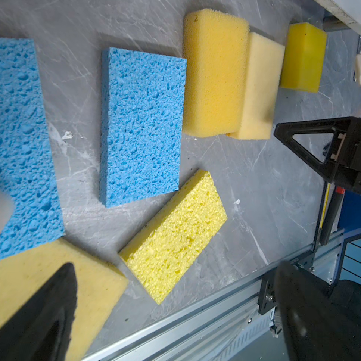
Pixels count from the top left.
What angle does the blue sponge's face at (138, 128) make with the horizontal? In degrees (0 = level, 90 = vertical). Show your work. Normal (right, down, forward): (0.64, 0.30, -0.71)
Up: (0.63, 0.30, -0.71)
Result: 0°
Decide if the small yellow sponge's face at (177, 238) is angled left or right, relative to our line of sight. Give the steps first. Normal (right, down, forward): (0.64, 0.29, -0.71)
Result: right
